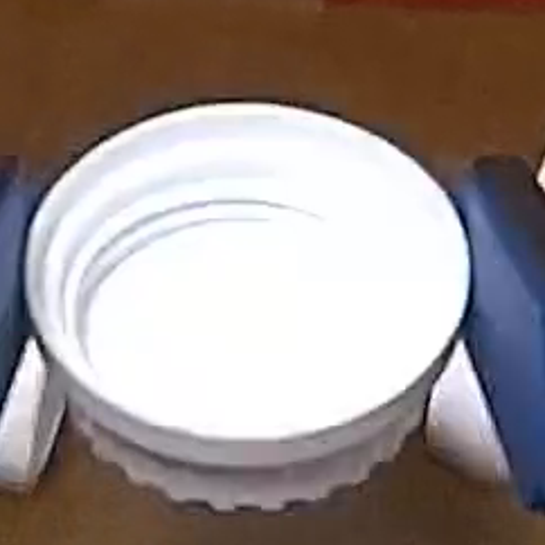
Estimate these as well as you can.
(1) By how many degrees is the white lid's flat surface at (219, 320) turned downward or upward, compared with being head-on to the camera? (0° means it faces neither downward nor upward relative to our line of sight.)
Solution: Upward by 37°.
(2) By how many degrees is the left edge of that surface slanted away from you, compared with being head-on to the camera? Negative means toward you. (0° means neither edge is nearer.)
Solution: 7
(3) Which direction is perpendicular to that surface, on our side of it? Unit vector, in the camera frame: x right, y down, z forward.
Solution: [-0.08, -0.62, -0.78]
